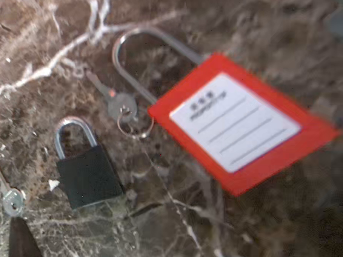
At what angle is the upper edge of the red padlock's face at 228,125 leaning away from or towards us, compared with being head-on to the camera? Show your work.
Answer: Normal (right, down, forward): x=-0.13, y=-0.10, z=-0.99
Result: 7° away
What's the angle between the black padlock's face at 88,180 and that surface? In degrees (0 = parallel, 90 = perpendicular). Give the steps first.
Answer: Normal (right, down, forward): x=-0.08, y=-0.09, z=-0.99
Other normal: x=-0.13, y=-0.10, z=-0.99
Result: 3°
